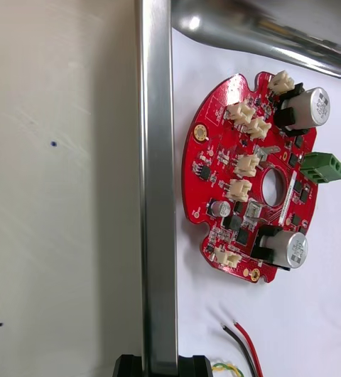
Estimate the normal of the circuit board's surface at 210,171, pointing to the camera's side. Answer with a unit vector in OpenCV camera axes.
[0.49, -0.05, -0.87]
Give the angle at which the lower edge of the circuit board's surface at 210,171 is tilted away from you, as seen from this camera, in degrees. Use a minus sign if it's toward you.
-7
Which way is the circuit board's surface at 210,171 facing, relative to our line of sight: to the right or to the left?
right
